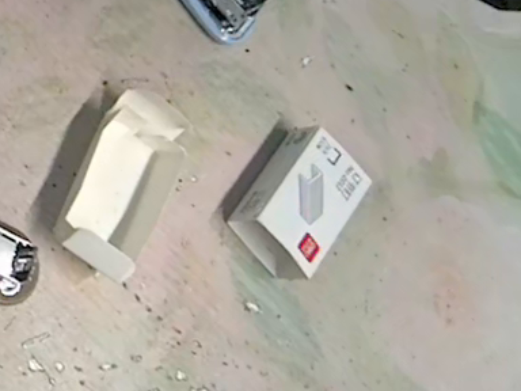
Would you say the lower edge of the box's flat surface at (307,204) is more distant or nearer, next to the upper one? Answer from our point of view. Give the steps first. Normal (right, down, forward): x=0.68, y=-0.13, z=-0.72
Result: Nearer
